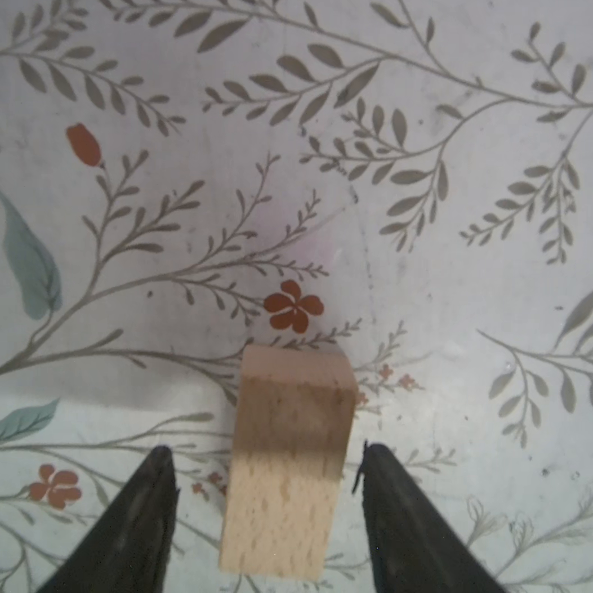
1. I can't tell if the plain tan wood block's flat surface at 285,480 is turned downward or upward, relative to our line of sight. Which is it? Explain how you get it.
Normal (right, down, forward): [0.05, 0.37, -0.93]
Result: Downward
